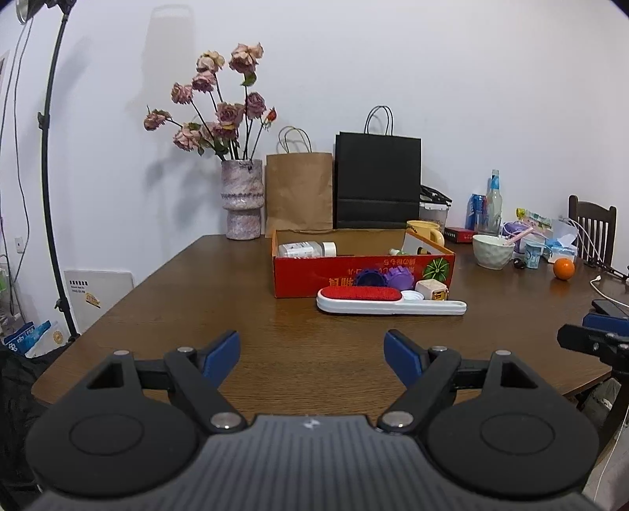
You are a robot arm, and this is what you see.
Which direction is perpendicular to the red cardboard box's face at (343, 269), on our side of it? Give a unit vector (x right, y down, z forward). (0.13, 0.33, -0.93)
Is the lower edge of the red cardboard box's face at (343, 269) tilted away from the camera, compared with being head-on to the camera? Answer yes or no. yes
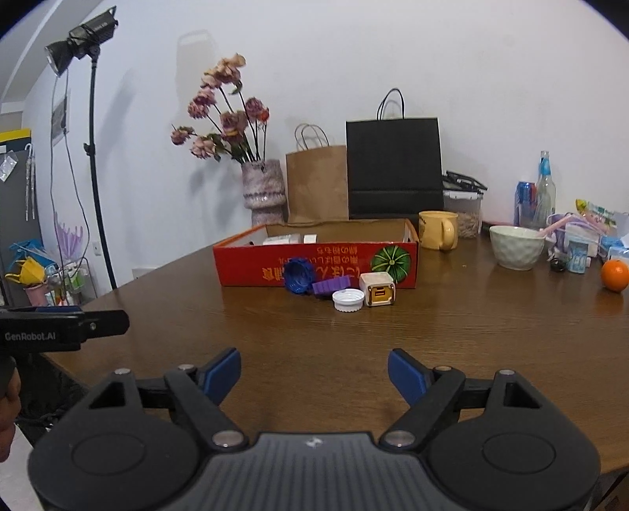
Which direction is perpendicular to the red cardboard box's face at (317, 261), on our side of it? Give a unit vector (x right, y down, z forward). (-0.22, 0.31, -0.93)
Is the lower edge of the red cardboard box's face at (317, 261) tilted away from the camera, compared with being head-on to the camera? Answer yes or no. yes
